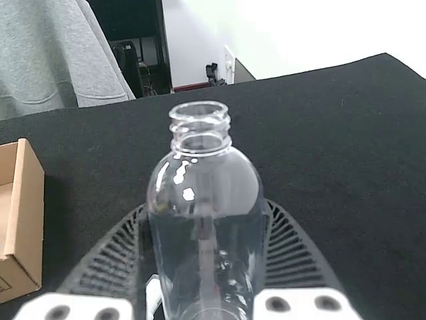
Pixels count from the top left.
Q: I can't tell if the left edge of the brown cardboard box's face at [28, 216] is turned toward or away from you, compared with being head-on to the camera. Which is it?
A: Toward.
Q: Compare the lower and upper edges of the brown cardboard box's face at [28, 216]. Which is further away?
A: Upper.
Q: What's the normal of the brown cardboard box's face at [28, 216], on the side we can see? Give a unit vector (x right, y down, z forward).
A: [0.93, -0.28, 0.23]
